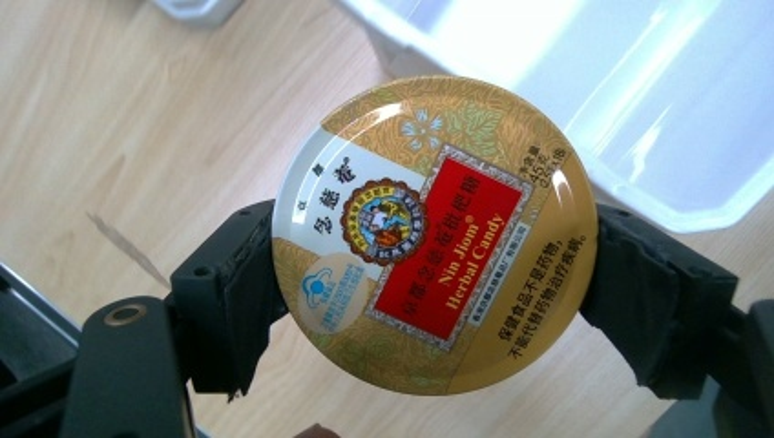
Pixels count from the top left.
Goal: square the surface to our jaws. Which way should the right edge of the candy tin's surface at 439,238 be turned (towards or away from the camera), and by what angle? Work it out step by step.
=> Normal (right, down, forward): (-0.03, 0.15, -0.99)
Line between the fingertips: (1.00, 0.00, 0.00)
Result: Turn it away from the camera by 2 deg
